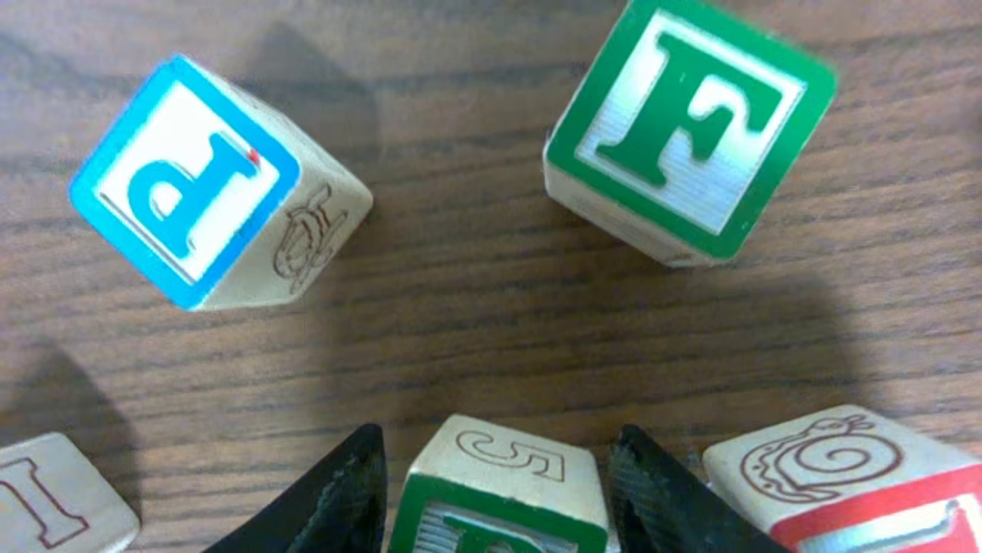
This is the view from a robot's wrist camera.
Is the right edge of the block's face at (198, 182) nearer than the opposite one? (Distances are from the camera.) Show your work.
Normal (right, down, forward): (-0.11, 0.01, -0.99)
Result: Yes.
